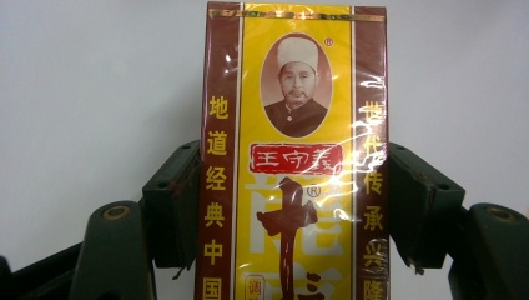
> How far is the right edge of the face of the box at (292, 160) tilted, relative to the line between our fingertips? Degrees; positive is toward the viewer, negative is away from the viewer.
0
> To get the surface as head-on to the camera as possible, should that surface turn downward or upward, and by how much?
turn it down by 3°
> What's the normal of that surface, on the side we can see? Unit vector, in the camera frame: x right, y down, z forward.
[0.01, -0.09, -1.00]
